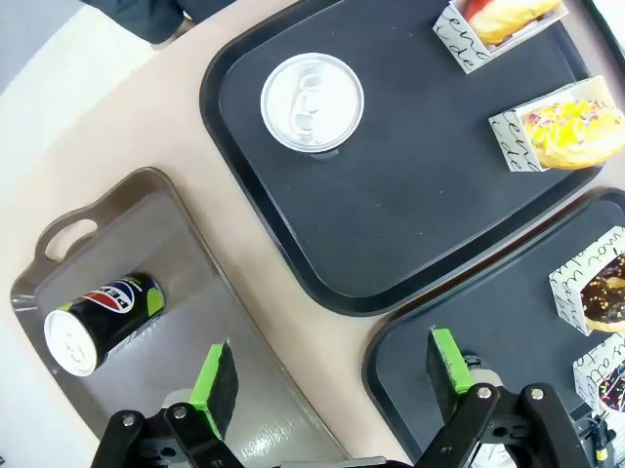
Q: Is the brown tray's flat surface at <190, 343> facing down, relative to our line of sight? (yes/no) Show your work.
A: Normal (right, down, forward): [-0.06, 0.17, -0.98]
Result: yes
